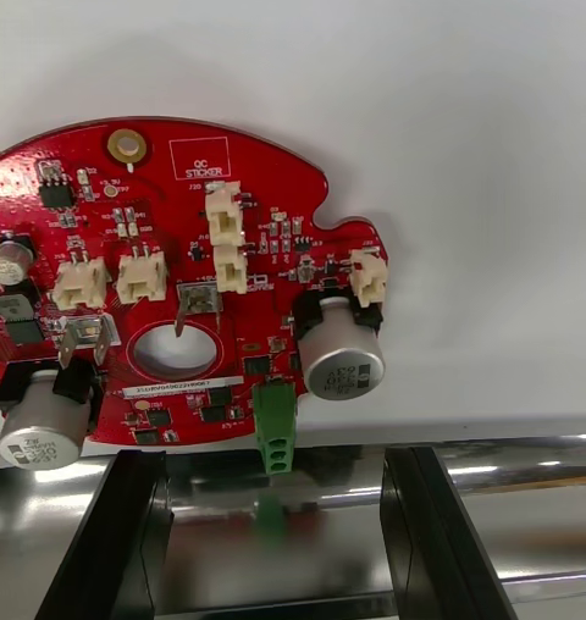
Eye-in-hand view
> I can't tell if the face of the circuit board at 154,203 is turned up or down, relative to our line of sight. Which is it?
down
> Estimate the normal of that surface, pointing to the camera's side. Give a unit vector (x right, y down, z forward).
(0.13, 0.70, -0.71)
